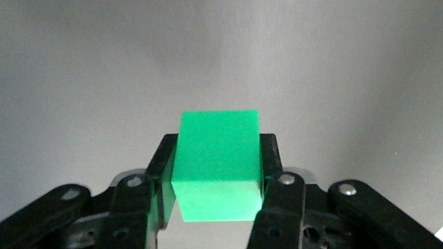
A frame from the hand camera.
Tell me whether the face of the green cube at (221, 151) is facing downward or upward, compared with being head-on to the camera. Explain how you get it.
Normal (right, down, forward): (-0.06, -0.59, -0.80)
Result: Upward

